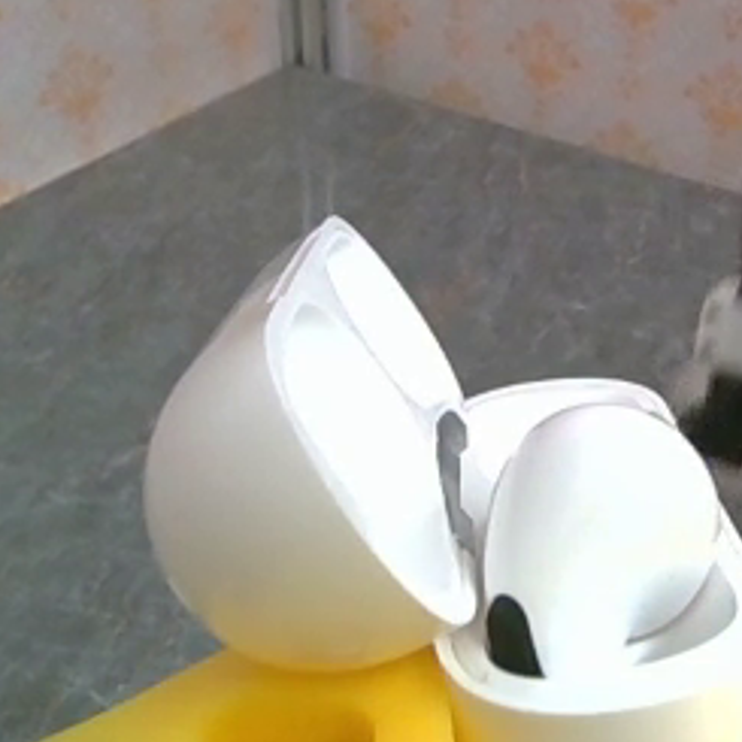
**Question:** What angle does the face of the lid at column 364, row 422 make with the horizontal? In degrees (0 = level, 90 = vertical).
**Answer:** 58 deg.

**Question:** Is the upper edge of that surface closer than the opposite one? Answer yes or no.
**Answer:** No.

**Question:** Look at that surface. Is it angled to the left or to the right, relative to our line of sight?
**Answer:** Right.

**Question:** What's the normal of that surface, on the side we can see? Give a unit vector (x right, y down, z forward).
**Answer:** (0.81, -0.52, -0.25)

